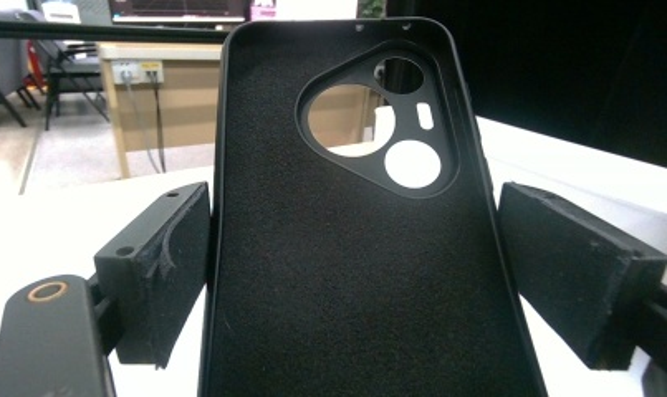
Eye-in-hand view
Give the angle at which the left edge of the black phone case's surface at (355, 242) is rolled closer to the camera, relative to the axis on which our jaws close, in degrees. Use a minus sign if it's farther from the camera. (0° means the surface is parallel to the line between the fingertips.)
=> 1
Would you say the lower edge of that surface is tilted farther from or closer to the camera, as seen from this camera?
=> Closer to the camera.
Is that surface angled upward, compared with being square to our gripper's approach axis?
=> Yes.
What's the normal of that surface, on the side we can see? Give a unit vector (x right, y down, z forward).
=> (0.07, -0.34, -0.94)
